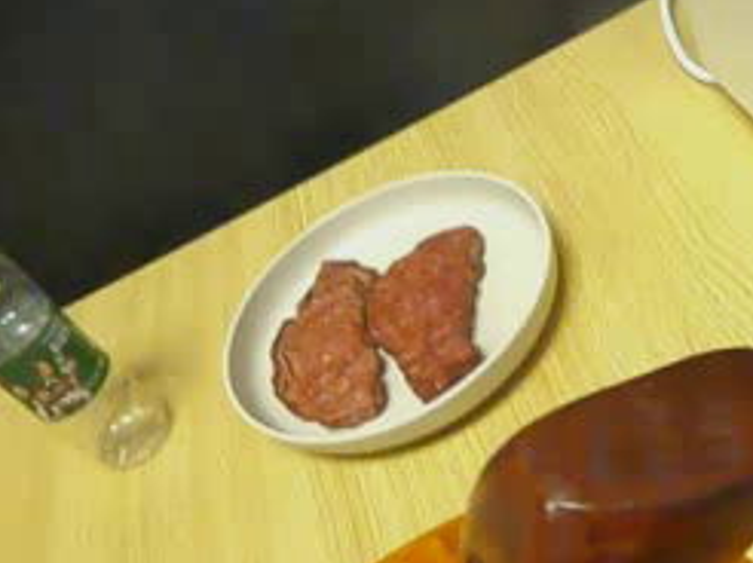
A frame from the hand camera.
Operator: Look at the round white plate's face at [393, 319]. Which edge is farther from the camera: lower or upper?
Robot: upper
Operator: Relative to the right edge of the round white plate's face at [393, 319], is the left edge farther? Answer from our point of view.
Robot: yes
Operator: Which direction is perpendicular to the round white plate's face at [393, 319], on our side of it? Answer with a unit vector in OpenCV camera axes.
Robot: x=-0.47, y=-0.62, z=-0.63
